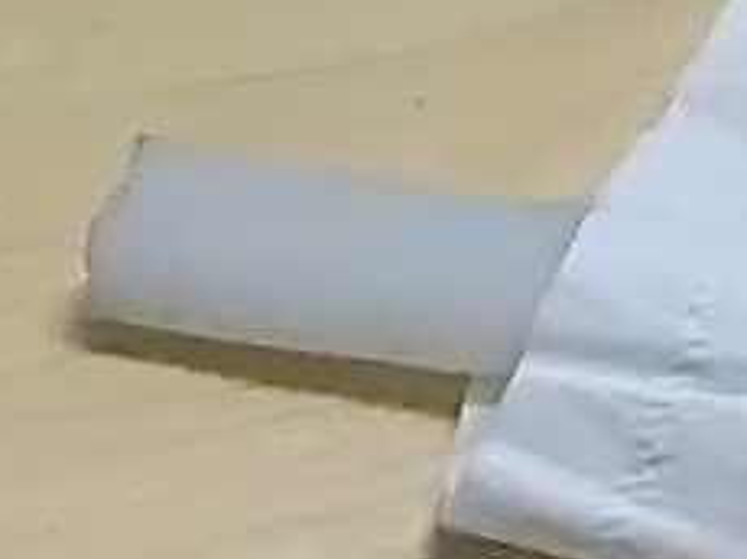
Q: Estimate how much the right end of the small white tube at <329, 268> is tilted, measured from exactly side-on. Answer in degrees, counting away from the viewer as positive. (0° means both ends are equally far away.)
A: 2
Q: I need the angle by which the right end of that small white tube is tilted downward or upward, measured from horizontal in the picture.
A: 9° down
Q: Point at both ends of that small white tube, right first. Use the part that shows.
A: <567, 302> and <91, 227>
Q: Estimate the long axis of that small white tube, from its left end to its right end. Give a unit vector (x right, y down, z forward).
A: x=0.99, y=0.16, z=0.05
